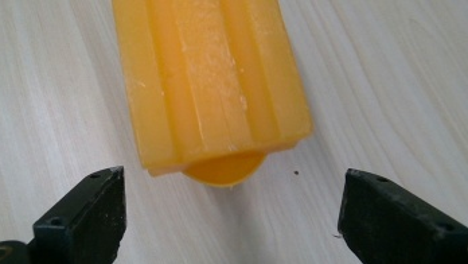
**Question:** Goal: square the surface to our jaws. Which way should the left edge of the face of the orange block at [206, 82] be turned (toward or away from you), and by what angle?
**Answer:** 0°

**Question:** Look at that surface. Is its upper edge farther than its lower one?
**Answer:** yes

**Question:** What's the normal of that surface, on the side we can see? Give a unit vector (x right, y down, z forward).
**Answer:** (0.10, -0.25, -0.96)

